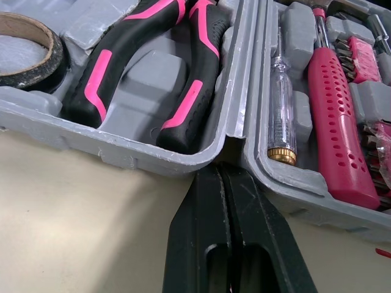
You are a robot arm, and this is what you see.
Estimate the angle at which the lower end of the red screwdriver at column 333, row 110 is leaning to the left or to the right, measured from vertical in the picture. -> 10 degrees right
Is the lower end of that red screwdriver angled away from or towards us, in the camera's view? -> Towards
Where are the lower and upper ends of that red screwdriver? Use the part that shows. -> column 351, row 209 and column 314, row 8
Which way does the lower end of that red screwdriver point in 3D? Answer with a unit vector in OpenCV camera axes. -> (-0.20, 0.80, -0.57)
